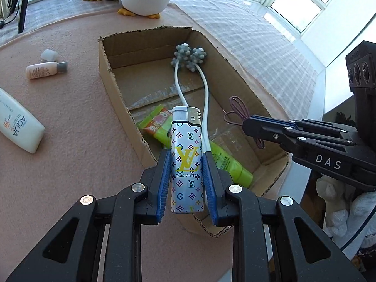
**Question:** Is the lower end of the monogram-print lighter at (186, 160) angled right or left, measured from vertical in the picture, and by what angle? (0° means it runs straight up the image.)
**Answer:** 1° right

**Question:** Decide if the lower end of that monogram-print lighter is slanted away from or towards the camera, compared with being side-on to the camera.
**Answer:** towards

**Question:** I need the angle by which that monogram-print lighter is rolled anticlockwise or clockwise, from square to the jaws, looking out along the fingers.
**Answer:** 2° anticlockwise

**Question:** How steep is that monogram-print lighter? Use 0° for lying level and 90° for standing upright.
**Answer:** 6°

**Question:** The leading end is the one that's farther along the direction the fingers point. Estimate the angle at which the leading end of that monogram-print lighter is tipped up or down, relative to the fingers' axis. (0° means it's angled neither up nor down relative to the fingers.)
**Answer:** 48° up

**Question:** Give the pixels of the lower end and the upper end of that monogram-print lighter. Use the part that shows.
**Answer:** (187, 213) and (185, 106)

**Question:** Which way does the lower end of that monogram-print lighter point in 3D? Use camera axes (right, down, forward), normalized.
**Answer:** [0.03, 0.96, -0.28]

